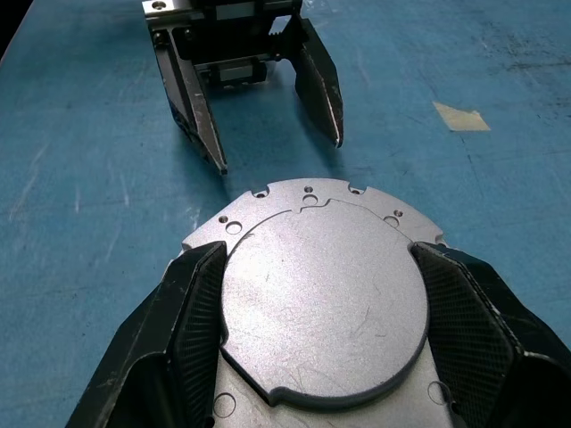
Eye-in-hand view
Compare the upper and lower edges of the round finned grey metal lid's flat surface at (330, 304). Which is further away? upper
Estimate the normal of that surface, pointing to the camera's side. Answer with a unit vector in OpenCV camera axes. x=0.02, y=-0.66, z=-0.75
